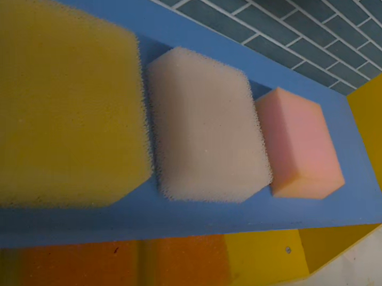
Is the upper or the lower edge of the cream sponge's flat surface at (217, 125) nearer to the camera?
the lower edge
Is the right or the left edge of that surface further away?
the right edge
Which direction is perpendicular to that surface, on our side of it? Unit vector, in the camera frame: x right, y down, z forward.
(0.62, -0.47, -0.63)
